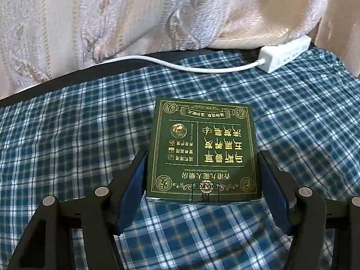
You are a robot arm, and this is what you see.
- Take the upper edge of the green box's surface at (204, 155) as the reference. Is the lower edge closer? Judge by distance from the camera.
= yes
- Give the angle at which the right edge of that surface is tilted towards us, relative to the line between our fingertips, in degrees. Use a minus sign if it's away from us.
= -9
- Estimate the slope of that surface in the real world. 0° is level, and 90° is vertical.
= 14 degrees
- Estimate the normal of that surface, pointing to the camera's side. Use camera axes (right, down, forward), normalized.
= x=0.06, y=-0.40, z=-0.92
